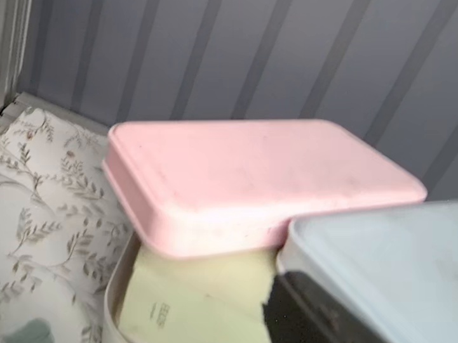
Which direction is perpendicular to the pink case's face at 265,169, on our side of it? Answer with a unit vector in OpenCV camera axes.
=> [0.32, -0.79, -0.52]
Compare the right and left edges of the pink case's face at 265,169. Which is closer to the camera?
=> left
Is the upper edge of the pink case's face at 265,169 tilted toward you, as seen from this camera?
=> no
